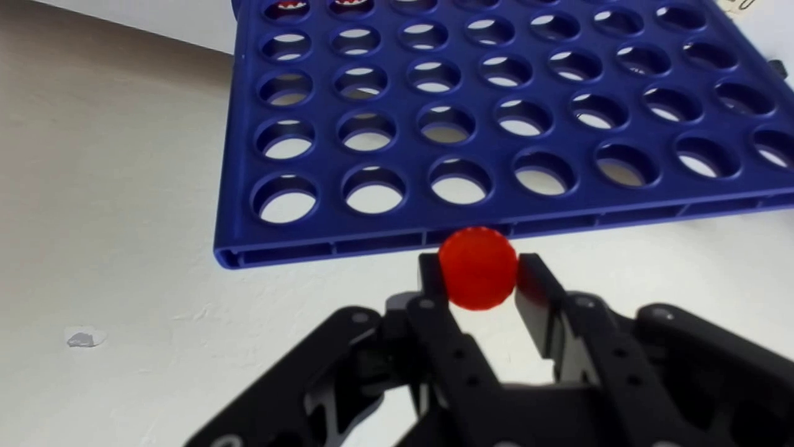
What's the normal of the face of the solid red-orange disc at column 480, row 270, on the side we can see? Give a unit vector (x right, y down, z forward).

x=0.05, y=-0.14, z=-0.99

